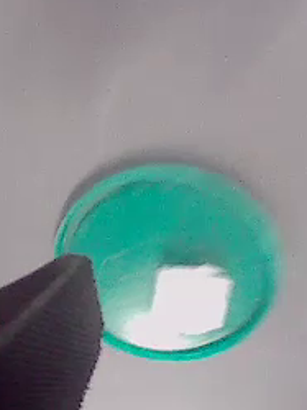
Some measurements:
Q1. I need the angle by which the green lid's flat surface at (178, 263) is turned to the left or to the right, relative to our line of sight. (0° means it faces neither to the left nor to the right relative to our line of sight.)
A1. 6° right.

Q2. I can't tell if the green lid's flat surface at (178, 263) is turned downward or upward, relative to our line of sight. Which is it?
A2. Down.

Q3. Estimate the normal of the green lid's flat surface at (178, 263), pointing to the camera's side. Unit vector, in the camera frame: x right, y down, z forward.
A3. [0.05, 0.14, -0.99]

